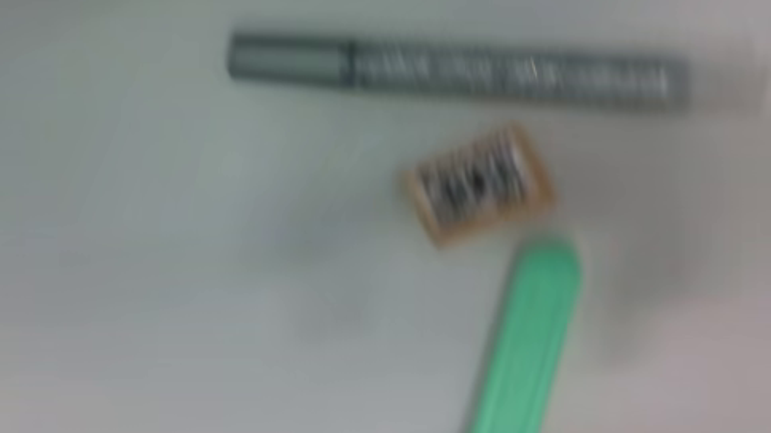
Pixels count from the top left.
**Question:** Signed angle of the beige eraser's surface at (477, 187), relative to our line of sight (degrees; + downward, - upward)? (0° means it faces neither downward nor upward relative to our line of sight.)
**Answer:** -2

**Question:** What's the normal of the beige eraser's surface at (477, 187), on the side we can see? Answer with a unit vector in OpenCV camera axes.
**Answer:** x=-0.02, y=0.00, z=-1.00

